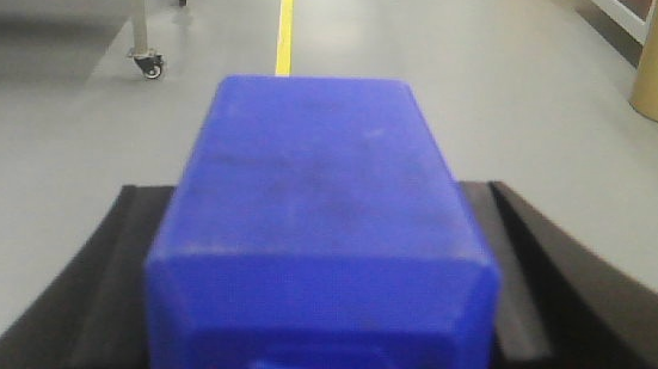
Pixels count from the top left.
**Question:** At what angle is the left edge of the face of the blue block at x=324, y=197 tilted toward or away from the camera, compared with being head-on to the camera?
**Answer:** 4 deg toward the camera

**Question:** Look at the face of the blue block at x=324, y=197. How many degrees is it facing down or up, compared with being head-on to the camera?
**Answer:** 55 deg up

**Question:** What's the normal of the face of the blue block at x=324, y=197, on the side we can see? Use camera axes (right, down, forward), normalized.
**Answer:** [0.05, -0.83, -0.55]

